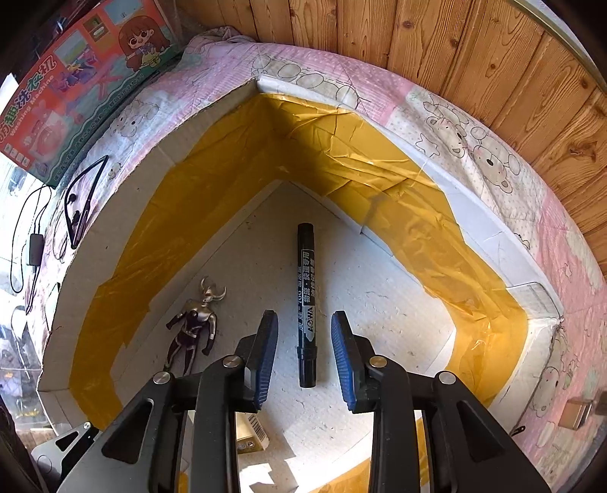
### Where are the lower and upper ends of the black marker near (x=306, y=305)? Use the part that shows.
(x=309, y=388) and (x=304, y=223)

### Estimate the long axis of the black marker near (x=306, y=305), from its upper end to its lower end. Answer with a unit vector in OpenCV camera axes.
(0.03, 0.96, -0.28)

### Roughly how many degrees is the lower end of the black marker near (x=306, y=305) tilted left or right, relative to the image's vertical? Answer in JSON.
{"direction": "right", "degrees": 2}

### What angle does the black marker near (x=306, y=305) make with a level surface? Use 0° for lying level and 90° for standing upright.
0°

